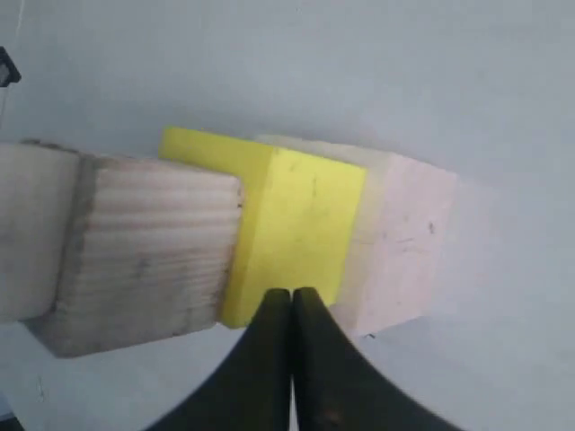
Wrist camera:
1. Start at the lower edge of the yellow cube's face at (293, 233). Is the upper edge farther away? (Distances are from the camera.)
No
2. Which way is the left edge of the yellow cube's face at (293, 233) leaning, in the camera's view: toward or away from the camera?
Toward
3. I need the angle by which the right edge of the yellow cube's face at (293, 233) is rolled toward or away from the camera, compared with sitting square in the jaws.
47 degrees away
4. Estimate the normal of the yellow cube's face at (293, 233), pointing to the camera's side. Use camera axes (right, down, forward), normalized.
[0.74, 0.21, -0.64]
